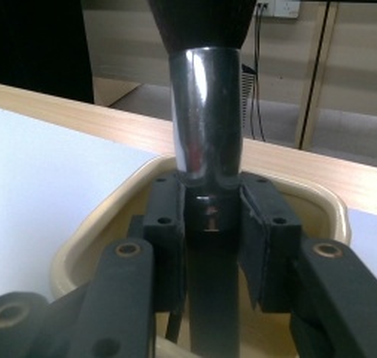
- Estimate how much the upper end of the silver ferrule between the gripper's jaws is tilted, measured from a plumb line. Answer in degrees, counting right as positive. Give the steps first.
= Ends: upper (205, 47); lower (211, 230)
Axis, lower to upper (right, down, forward): x=-0.04, y=-0.98, z=-0.19
Up: x=-0.04, y=-0.79, z=-0.62
Result: -2
